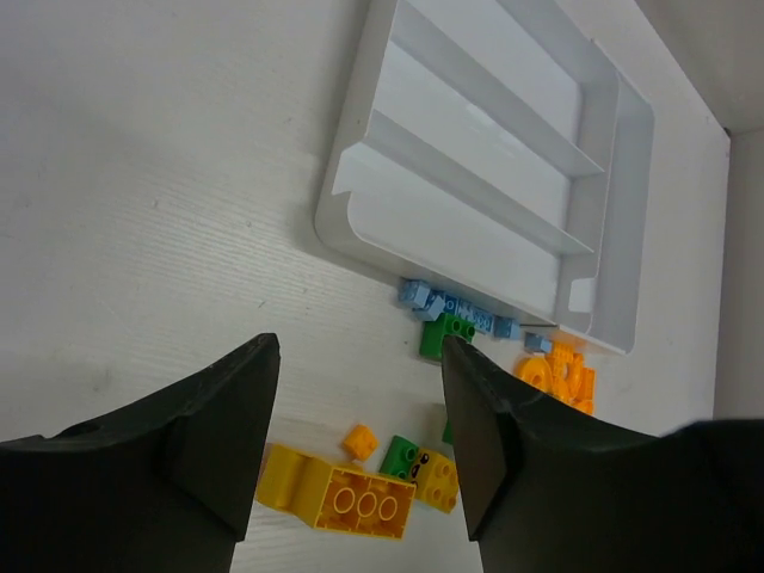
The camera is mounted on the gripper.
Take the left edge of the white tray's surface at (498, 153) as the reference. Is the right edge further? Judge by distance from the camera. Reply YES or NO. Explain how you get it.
Normal (right, down, forward): x=0.60, y=-0.02, z=-0.80
Result: YES
